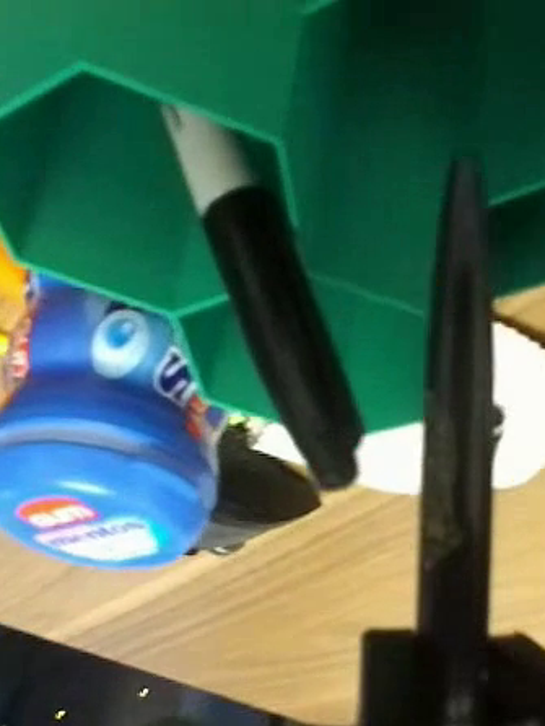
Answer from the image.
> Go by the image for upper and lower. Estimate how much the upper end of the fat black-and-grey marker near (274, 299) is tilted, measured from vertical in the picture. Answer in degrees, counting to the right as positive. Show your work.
Ends: upper (192, 97); lower (350, 486)
Result: -22
